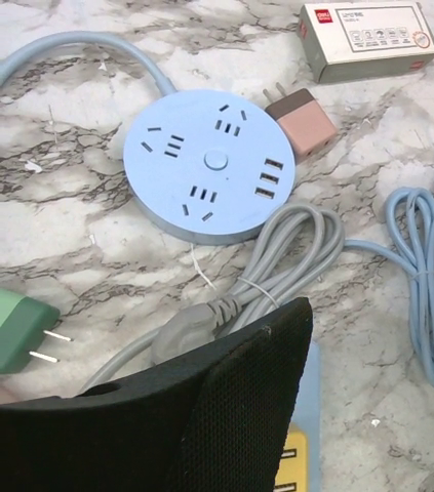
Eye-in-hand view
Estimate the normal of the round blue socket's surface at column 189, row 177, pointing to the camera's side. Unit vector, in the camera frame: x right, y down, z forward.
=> [0.03, -0.23, -0.97]
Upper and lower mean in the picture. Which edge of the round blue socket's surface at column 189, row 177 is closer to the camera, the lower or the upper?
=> Lower.
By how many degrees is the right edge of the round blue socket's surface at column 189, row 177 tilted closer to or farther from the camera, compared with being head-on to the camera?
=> 0°.
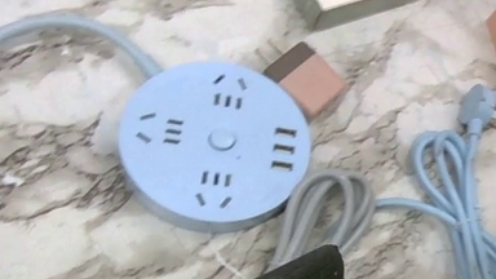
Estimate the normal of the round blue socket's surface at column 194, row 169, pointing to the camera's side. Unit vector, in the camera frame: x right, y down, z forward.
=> [0.12, -0.34, -0.93]
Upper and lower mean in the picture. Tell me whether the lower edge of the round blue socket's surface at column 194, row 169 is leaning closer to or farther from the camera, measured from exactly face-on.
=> Closer.
